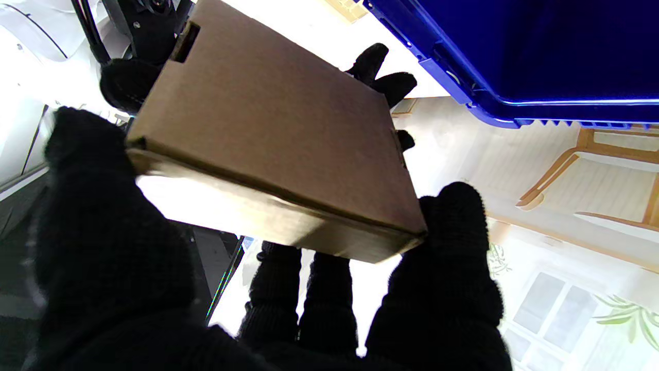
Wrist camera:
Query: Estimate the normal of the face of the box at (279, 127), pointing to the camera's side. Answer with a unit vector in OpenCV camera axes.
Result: [0.48, -0.58, -0.66]
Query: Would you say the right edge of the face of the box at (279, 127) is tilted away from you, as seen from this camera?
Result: Yes
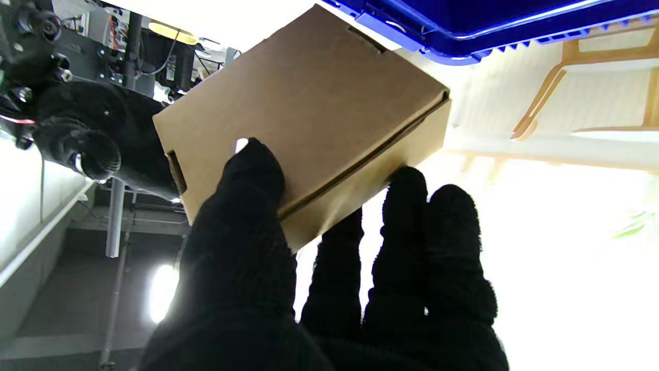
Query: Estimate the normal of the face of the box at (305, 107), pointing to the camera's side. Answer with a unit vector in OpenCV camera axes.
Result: [-0.27, -0.47, -0.84]
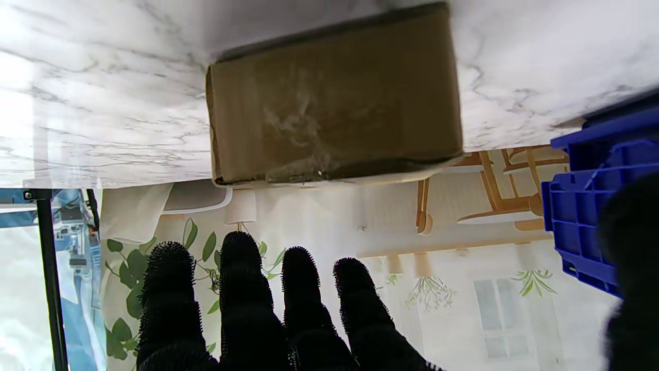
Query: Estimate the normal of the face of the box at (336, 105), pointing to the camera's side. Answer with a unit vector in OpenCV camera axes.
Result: [-0.23, 0.09, -0.97]
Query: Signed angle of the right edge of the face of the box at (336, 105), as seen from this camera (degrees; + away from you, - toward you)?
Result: -12
